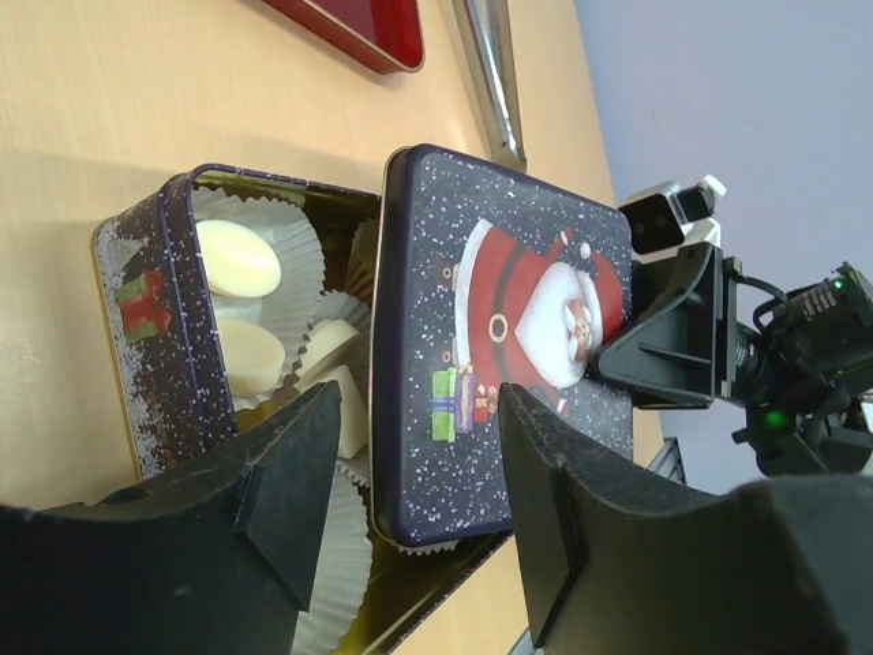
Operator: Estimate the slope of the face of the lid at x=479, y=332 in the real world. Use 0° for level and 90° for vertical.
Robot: 18°
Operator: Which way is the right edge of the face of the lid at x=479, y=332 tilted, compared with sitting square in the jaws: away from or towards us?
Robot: Away
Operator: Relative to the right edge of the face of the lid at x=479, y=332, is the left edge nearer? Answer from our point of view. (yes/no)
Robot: Yes
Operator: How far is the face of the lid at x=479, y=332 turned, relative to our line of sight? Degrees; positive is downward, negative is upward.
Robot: -5
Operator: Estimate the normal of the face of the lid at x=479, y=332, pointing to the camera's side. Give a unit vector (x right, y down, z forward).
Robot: x=0.63, y=-0.08, z=-0.77
